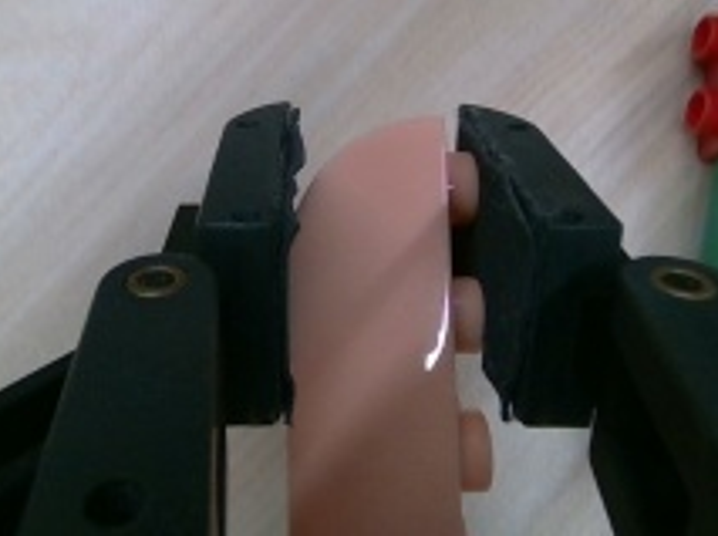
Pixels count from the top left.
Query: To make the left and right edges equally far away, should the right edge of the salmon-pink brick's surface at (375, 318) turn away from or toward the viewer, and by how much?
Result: Turn it 4° away from the viewer
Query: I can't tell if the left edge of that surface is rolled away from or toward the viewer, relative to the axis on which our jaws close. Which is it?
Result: Away from the viewer
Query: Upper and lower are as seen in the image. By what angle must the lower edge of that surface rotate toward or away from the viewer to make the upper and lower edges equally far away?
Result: Turn it 14° away from the viewer
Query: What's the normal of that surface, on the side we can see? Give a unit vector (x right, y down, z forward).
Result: x=-0.09, y=-0.30, z=-0.95
